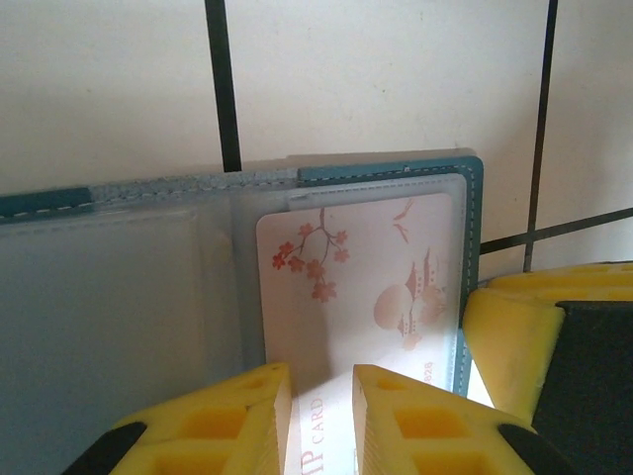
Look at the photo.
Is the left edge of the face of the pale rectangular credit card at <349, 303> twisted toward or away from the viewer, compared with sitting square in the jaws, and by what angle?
26° toward
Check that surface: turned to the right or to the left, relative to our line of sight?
right
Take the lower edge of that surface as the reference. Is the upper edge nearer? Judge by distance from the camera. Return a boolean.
true
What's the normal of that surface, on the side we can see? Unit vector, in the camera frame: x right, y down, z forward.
x=0.43, y=0.18, z=-0.89
